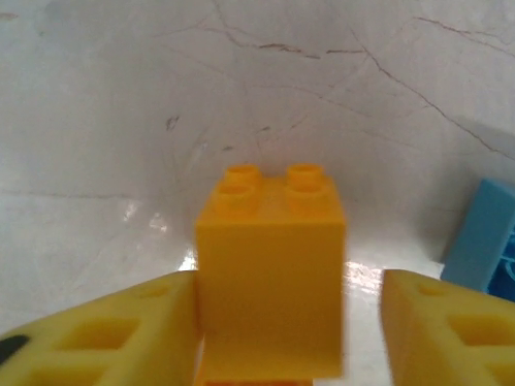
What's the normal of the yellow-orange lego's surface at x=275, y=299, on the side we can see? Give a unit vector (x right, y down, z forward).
x=-0.06, y=0.31, z=-0.95
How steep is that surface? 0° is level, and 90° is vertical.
2 deg.
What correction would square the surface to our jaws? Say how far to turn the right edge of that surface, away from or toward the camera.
0 deg.
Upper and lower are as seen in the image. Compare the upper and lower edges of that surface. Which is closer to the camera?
The upper edge.
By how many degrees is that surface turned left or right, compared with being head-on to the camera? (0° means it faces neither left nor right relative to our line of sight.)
1 deg left.
